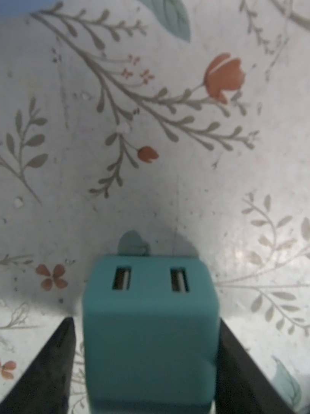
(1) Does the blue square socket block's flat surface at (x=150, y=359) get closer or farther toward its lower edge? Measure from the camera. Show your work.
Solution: Normal (right, down, forward): [-0.01, 0.26, -0.97]
Result: farther
